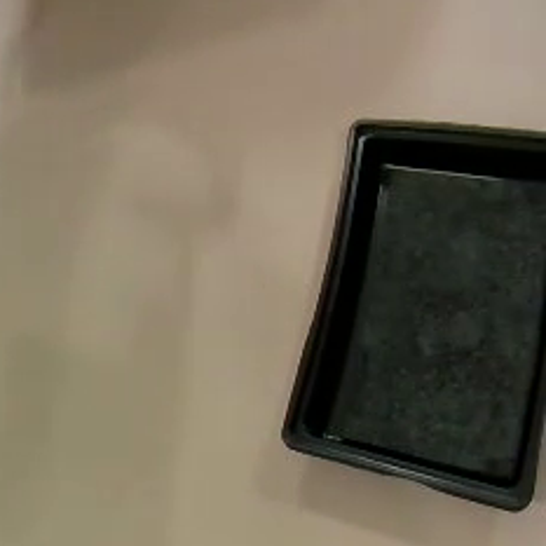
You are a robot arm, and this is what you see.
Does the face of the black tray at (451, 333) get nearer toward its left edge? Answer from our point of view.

No

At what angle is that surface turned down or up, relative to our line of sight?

21° up

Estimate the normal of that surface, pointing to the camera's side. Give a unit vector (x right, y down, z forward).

(-0.36, -0.40, -0.84)

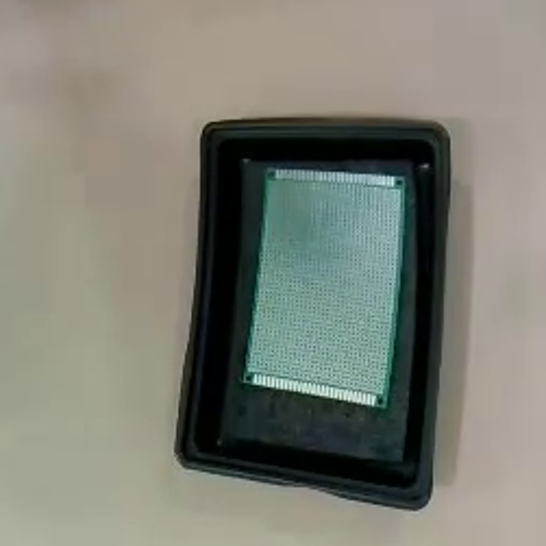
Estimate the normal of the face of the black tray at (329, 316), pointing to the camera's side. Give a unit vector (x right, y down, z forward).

(-0.28, -0.21, -0.94)

